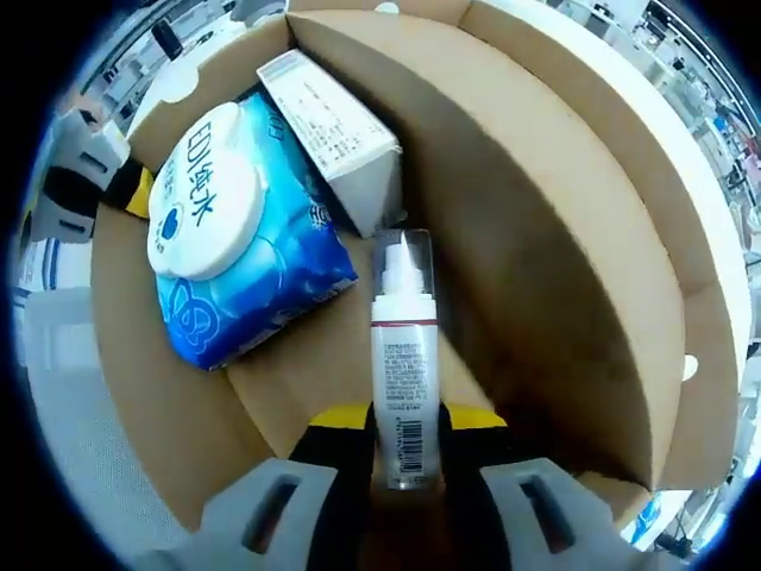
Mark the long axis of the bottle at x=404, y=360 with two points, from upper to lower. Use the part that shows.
x=395, y=230 and x=413, y=489

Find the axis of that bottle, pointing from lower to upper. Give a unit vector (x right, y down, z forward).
x=-0.05, y=-0.97, z=0.22

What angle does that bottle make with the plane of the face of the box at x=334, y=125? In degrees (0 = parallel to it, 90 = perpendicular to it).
6°

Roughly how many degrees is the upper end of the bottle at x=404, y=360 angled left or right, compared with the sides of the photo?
4° left

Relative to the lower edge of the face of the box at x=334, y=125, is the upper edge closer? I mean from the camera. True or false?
false

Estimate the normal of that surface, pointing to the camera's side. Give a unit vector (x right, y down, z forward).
x=-0.15, y=-0.12, z=-0.98

